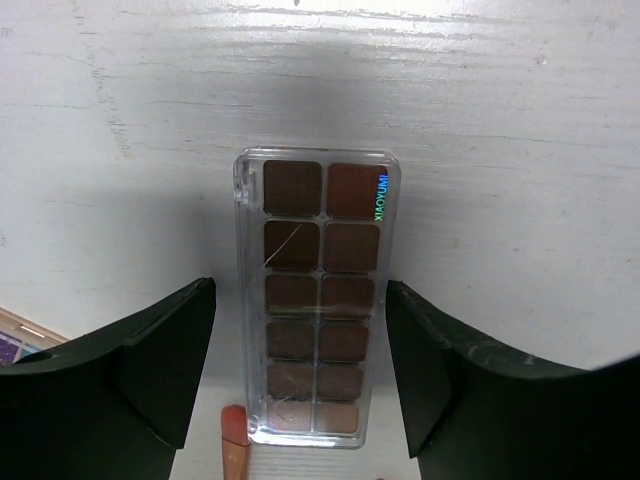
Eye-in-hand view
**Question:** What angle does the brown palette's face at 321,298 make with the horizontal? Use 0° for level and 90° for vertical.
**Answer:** 1°

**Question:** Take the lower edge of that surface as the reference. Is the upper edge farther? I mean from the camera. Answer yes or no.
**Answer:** no

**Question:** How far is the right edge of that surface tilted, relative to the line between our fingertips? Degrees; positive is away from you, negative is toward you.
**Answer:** -1

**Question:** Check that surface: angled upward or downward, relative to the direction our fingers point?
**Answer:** up

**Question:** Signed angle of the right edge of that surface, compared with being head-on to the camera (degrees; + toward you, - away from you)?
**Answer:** 1

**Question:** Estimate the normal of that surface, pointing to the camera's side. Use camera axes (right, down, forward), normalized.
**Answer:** (-0.01, 0.43, -0.90)

